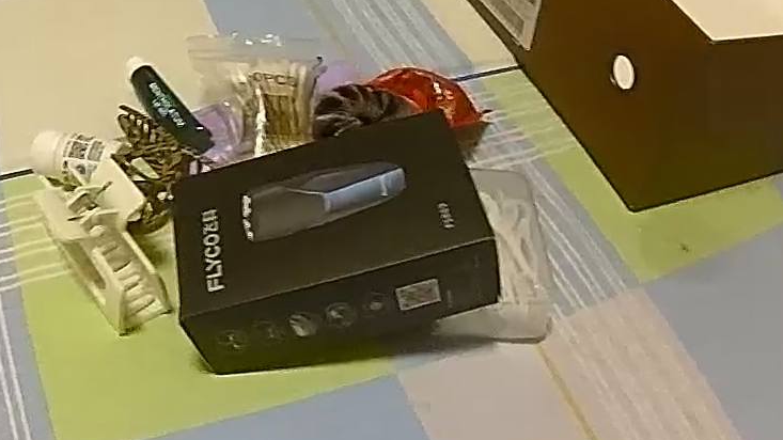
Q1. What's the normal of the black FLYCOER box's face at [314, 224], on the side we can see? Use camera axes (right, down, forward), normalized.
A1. (-0.14, -0.61, -0.78)

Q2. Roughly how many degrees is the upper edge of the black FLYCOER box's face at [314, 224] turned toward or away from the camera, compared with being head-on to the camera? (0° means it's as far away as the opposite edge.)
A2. away from the camera by 38°

